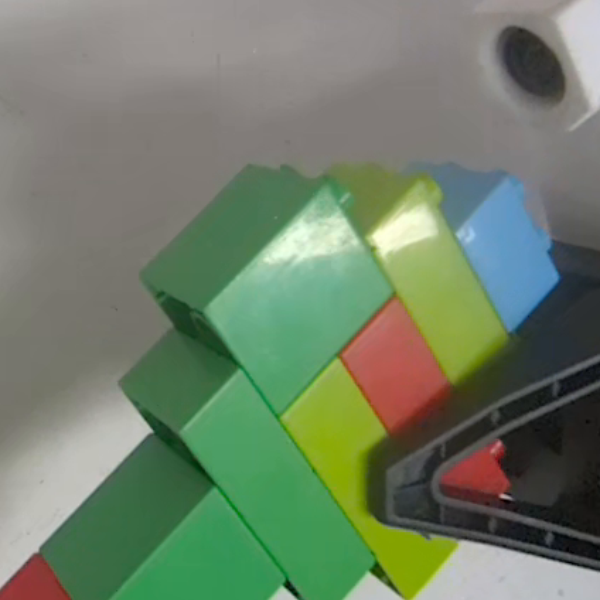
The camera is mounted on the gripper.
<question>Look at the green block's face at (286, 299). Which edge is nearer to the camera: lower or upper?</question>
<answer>The upper edge</answer>
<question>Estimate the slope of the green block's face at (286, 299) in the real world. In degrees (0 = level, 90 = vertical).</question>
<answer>24°</answer>
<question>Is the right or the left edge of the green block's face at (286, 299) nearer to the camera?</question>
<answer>The left edge</answer>
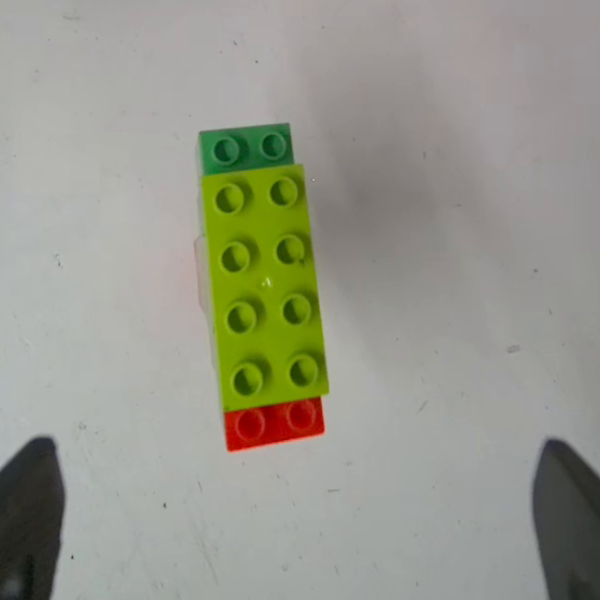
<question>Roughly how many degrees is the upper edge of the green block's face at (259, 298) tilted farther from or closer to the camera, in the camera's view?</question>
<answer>Closer to the camera by 6°</answer>
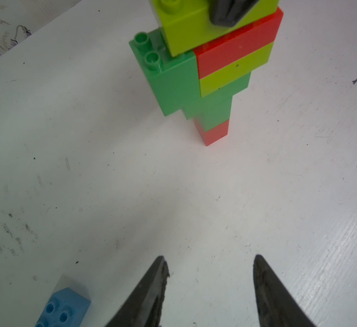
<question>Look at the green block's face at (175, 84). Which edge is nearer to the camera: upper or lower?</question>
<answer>The upper edge</answer>
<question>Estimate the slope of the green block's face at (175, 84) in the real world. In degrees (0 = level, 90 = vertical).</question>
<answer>87°</answer>
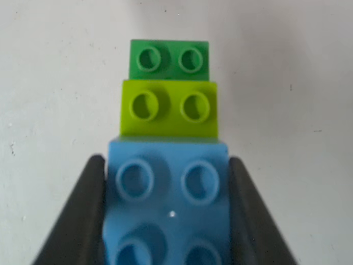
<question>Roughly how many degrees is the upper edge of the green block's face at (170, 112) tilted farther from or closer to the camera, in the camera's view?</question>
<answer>Closer to the camera by 4°</answer>
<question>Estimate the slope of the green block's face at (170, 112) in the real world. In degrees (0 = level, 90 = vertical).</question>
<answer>2°</answer>
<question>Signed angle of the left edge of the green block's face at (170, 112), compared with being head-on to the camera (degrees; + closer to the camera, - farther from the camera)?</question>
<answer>3</answer>
